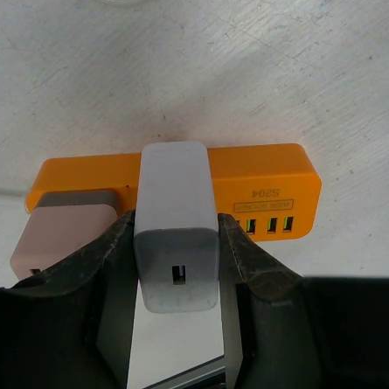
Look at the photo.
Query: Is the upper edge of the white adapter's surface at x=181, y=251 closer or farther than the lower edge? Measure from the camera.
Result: closer
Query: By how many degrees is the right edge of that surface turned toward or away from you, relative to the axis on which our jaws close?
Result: away by 3°
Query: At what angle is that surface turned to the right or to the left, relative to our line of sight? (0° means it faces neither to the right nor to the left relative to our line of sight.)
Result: right by 1°
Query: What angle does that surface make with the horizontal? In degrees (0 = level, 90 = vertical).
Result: 5°
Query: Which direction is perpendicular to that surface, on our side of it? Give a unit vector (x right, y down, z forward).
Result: (0.04, 0.56, -0.83)
